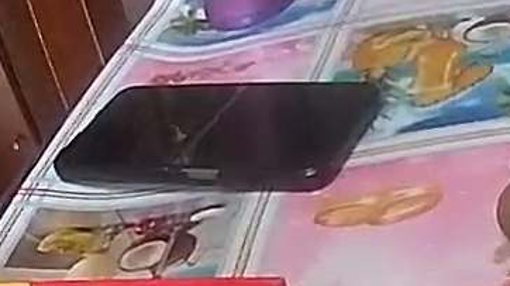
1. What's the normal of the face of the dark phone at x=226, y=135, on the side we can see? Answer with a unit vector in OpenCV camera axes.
(-0.28, -0.82, -0.50)
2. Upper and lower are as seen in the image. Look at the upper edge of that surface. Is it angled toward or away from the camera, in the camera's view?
away from the camera
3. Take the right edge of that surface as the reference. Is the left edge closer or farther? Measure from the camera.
farther
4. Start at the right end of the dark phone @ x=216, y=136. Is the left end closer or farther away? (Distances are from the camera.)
farther away
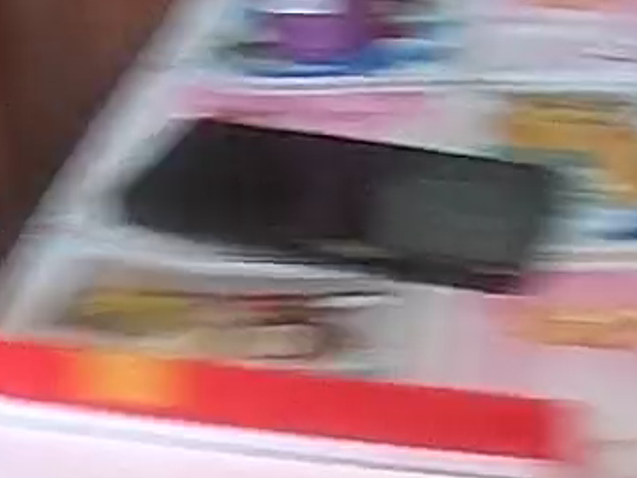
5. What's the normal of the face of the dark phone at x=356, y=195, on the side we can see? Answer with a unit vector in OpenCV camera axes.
(-0.05, -0.83, -0.56)
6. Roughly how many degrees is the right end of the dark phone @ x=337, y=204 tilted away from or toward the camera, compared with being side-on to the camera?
toward the camera by 19°
